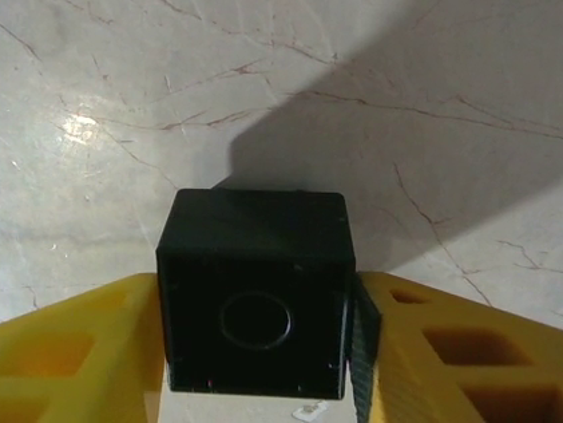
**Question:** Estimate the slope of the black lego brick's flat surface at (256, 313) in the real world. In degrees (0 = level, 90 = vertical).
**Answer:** 6 deg

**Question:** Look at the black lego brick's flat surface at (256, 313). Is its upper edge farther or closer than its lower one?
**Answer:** closer

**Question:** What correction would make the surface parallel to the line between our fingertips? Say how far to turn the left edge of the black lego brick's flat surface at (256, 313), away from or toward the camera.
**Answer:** turn it 4 deg toward the camera

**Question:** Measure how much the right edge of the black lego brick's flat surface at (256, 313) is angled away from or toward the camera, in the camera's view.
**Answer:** 5 deg toward the camera

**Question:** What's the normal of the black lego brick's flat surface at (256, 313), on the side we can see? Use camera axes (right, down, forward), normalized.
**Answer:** x=-0.02, y=0.47, z=-0.88

